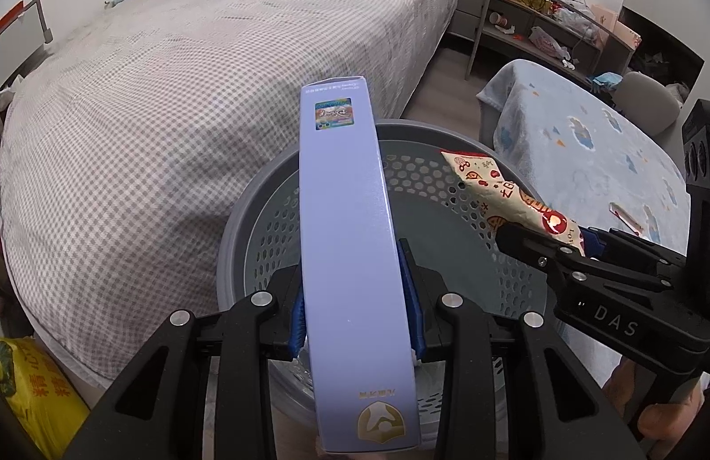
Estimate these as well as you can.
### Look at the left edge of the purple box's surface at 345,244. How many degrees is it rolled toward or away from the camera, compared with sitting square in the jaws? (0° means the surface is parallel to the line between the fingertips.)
5 deg away

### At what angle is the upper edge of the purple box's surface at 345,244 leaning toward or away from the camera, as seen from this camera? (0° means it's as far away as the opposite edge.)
14 deg away

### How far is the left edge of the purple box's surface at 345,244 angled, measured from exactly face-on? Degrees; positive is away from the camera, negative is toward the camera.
6

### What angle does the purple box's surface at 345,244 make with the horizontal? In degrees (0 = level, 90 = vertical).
14 deg

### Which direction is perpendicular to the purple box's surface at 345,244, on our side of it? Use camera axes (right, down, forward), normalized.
x=-0.07, y=-0.30, z=-0.95

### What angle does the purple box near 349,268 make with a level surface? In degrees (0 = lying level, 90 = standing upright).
10 deg

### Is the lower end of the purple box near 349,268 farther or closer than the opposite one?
closer

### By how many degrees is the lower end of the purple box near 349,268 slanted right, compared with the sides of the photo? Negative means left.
6

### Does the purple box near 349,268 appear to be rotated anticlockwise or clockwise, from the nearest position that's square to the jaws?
anticlockwise

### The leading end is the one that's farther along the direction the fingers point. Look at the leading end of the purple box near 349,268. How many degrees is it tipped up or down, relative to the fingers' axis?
47 deg up

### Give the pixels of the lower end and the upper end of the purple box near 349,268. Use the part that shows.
372,453 and 332,78

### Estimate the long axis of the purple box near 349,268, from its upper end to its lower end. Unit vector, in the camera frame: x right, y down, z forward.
x=0.11, y=0.94, z=-0.31

